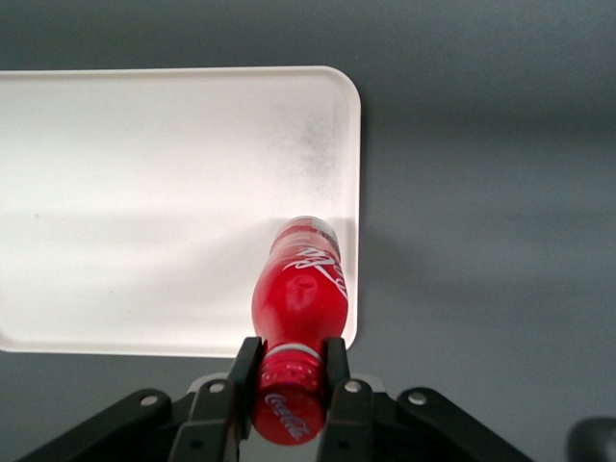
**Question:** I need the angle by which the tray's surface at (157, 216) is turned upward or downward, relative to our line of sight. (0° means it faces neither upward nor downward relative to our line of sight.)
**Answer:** 10° down

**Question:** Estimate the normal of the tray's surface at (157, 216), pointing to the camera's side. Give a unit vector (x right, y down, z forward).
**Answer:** x=-0.05, y=0.19, z=-0.98

